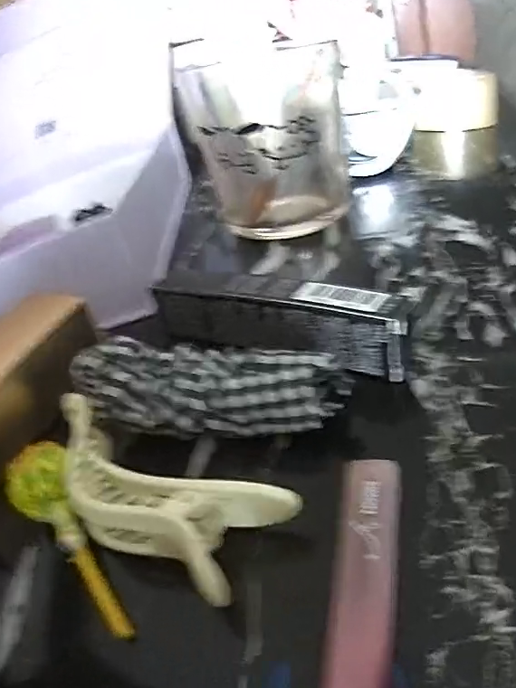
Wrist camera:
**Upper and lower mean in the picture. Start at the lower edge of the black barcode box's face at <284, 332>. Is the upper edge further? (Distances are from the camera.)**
no

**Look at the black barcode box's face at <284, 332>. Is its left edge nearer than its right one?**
no

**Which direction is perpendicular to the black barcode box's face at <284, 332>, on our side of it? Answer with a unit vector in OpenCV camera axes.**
x=-0.58, y=0.50, z=-0.65

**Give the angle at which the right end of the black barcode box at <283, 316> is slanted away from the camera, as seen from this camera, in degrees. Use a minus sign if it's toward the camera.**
-36

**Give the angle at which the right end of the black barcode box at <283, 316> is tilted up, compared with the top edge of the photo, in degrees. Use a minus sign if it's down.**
-8

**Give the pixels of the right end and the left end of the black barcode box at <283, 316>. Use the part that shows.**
<414, 337> and <152, 302>

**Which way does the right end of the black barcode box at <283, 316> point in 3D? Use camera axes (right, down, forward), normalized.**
x=0.79, y=0.14, z=-0.59

